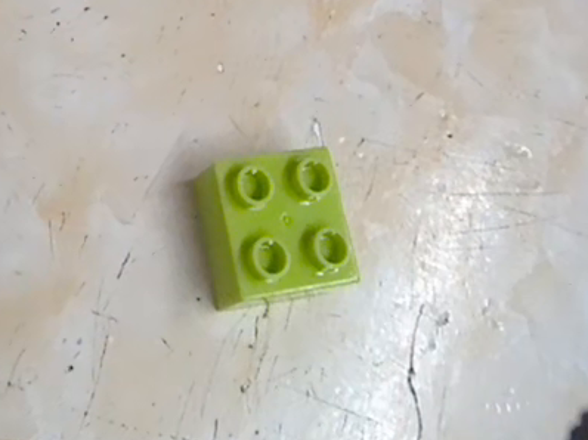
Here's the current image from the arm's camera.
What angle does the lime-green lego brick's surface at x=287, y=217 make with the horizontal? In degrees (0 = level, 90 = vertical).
3°
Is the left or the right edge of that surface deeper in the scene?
the right edge
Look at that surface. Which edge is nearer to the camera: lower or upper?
the lower edge
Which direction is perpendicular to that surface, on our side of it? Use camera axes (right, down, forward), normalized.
(0.34, -0.23, -0.91)
